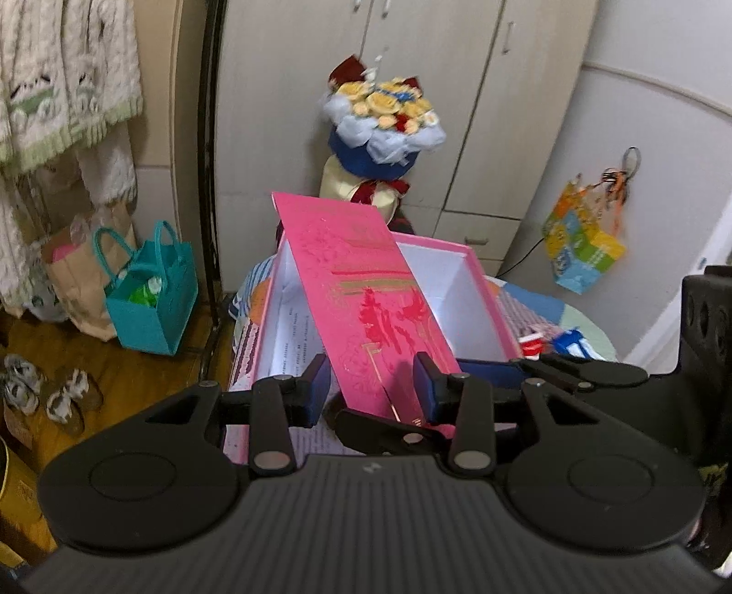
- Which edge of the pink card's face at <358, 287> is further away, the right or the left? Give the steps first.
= Normal (right, down, forward): [0.46, -0.55, -0.70]
Result: The right edge
